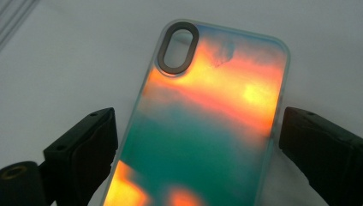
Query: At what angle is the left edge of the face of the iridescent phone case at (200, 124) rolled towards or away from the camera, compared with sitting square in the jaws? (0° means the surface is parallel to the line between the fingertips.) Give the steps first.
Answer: Normal (right, down, forward): [-0.09, -0.20, -0.98]
Line between the fingertips: [1.00, 0.01, 0.01]
Result: away by 6°
